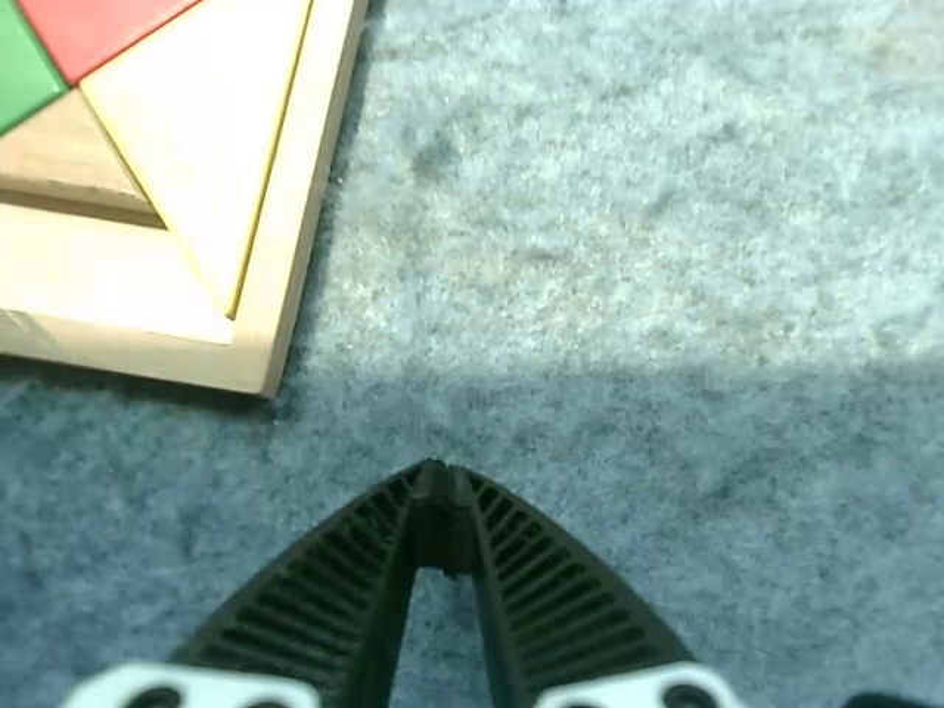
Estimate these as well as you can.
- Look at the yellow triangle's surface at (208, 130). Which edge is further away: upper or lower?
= Upper.
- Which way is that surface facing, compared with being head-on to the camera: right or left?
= Left.
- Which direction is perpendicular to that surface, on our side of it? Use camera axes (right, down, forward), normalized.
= x=-0.07, y=-0.18, z=-0.98
